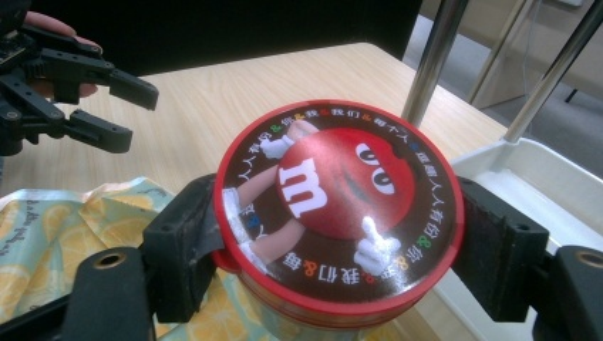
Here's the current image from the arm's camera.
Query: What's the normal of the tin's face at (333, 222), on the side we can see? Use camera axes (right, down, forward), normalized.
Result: x=0.06, y=-0.55, z=-0.83
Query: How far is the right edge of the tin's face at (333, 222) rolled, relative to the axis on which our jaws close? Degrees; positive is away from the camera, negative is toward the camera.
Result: 3
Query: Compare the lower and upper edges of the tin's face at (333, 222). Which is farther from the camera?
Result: Upper
